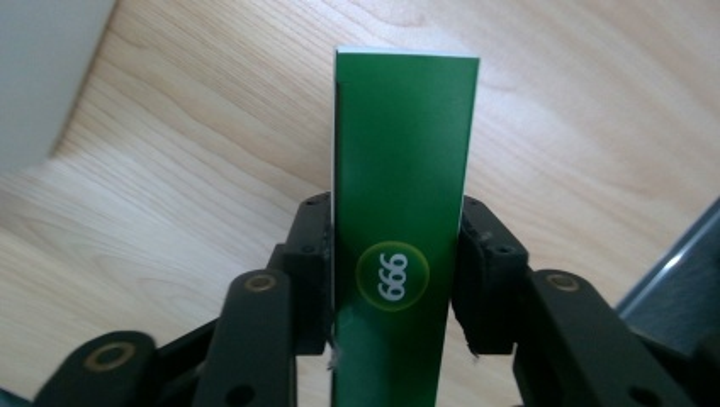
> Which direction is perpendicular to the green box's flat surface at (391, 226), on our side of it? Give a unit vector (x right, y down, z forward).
[0.02, 0.28, -0.96]
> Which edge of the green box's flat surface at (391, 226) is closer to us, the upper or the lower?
upper
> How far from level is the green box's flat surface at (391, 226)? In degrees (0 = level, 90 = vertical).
1 degree
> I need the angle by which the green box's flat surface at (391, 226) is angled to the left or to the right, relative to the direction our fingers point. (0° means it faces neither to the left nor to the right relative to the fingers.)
1 degree right
